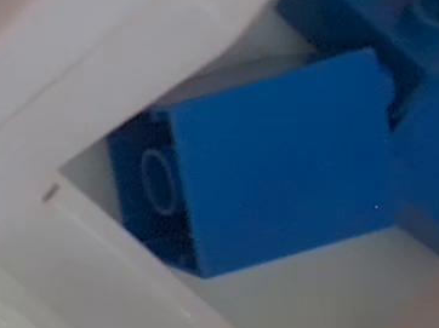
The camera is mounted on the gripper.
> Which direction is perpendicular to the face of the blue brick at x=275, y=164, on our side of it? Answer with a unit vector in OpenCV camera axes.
(0.49, 0.07, -0.87)
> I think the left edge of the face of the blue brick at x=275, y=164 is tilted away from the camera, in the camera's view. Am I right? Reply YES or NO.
NO
